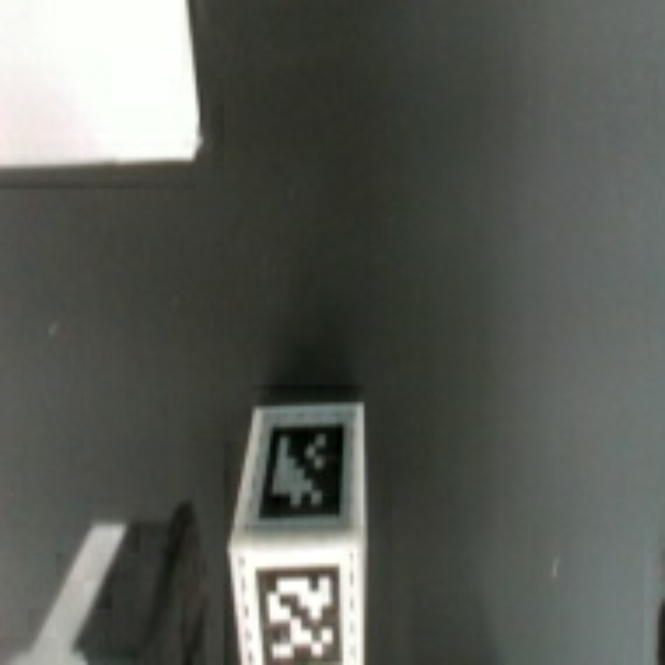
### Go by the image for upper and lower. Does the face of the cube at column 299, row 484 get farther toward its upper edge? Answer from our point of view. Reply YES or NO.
YES

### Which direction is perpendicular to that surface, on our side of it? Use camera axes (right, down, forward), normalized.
x=-0.05, y=-0.83, z=-0.55

